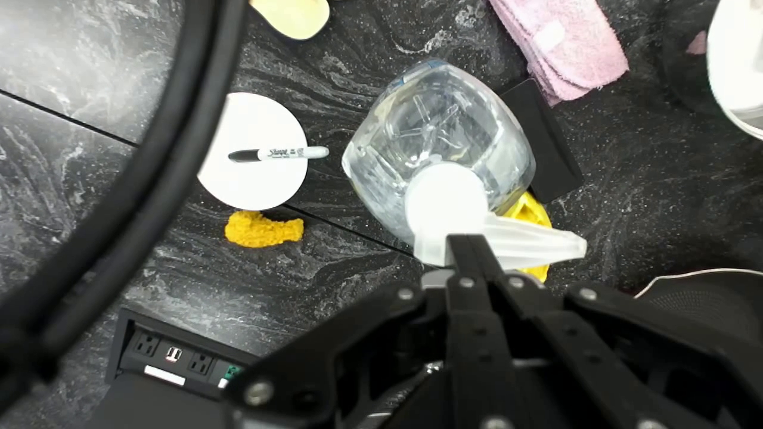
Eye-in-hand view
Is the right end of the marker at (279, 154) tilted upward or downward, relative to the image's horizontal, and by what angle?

upward by 3 degrees

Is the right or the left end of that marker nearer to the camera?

the right end

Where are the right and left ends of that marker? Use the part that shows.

(328, 151) and (228, 157)

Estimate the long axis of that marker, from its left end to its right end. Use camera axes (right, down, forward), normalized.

x=0.81, y=0.04, z=-0.58

